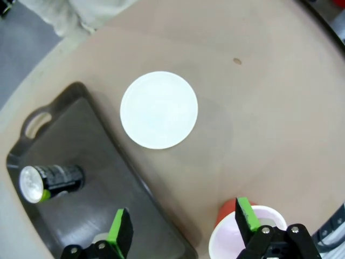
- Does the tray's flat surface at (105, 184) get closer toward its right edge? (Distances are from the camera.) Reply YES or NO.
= YES
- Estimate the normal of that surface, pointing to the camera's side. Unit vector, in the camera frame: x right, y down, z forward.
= x=-0.11, y=-0.10, z=-0.99
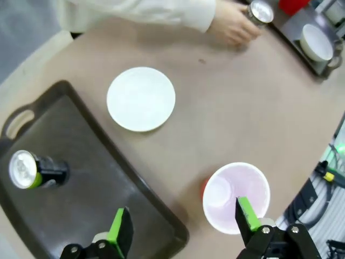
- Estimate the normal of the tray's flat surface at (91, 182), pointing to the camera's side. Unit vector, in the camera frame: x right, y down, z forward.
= x=0.09, y=-0.22, z=-0.97
